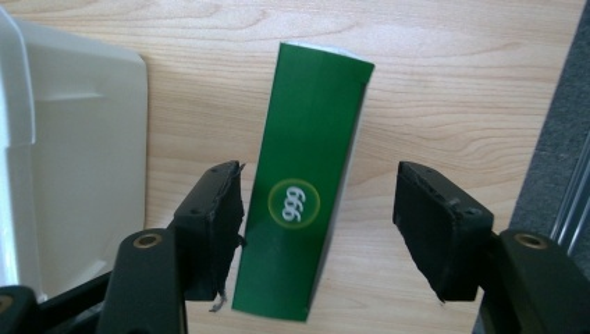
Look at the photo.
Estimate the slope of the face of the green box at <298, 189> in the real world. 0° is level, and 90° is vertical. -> 2 deg
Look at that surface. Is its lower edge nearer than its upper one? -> no
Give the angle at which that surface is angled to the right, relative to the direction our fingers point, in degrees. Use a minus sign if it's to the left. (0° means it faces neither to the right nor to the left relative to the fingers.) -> -3
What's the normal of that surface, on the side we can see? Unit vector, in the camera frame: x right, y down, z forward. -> (-0.05, 0.24, -0.97)
